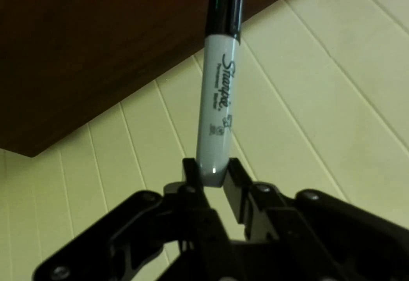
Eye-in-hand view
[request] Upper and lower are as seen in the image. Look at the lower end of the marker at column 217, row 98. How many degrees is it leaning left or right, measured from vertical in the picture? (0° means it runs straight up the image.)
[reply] 4° left.
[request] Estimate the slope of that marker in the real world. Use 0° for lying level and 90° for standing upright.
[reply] 49°.
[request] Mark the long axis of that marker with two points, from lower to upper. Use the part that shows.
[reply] column 210, row 186 and column 224, row 0
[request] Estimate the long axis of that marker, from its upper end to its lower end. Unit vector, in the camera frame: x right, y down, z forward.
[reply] x=-0.07, y=0.99, z=0.09
